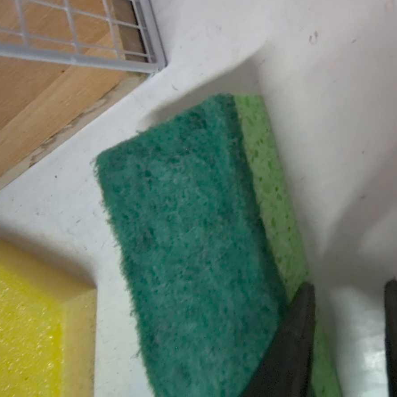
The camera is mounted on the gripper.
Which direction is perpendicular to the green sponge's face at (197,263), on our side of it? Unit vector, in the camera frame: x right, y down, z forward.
[-0.71, 0.20, -0.67]
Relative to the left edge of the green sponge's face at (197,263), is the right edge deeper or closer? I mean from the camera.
closer
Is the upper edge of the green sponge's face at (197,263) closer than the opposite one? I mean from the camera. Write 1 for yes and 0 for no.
1
